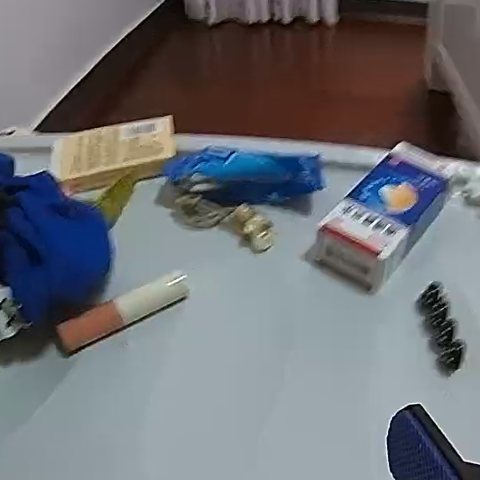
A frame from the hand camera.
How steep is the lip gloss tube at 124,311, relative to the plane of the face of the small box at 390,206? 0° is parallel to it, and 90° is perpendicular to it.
6°

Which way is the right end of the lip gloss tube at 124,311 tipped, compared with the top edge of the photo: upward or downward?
Up

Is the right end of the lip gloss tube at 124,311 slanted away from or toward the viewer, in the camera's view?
Away

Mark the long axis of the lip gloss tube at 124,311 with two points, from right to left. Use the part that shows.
188,281 and 59,340

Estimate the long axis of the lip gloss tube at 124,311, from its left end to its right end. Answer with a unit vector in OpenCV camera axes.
(0.83, -0.37, 0.42)

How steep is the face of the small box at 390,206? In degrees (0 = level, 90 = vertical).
5°

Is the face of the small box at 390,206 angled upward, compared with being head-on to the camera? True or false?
True

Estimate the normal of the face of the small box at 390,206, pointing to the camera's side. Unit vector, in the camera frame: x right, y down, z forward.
(-0.07, -0.70, -0.71)

